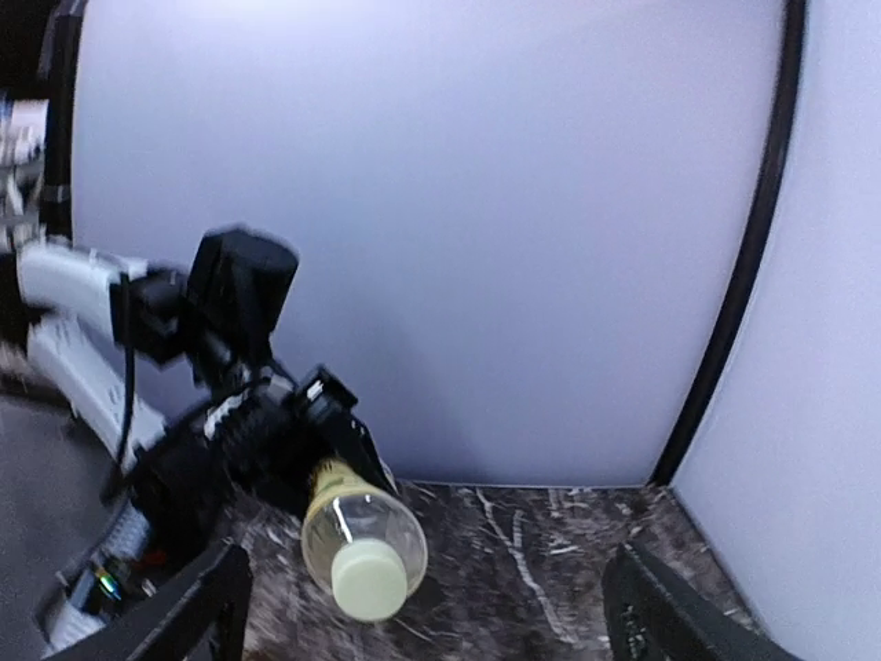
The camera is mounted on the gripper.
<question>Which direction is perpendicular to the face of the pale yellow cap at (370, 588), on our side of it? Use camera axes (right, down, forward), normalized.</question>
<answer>[0.25, -0.11, -0.96]</answer>
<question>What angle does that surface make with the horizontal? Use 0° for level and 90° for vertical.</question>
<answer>59 degrees.</answer>
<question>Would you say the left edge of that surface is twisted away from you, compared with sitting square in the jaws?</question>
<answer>No.</answer>
